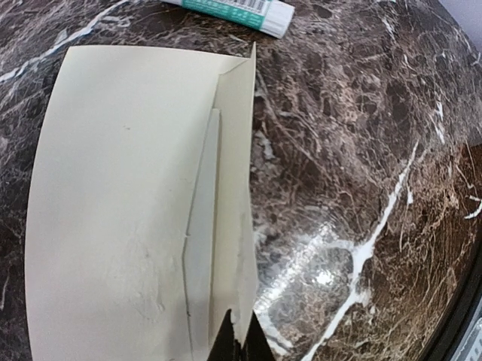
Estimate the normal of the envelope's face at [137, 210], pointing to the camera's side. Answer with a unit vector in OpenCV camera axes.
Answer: (0.22, -0.19, -0.96)
